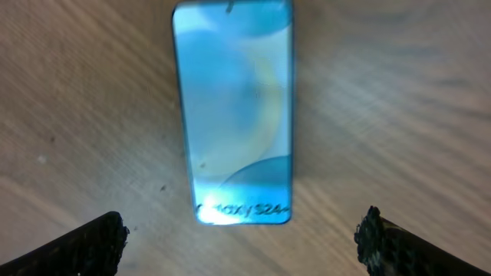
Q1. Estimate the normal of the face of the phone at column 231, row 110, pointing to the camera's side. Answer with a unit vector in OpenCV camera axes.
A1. (-0.07, 0.30, -0.95)

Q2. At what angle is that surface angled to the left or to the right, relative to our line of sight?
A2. Left by 8°.

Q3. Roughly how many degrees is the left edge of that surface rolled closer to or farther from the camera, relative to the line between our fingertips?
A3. Farther by 4°.

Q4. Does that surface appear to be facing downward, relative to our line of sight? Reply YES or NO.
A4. YES

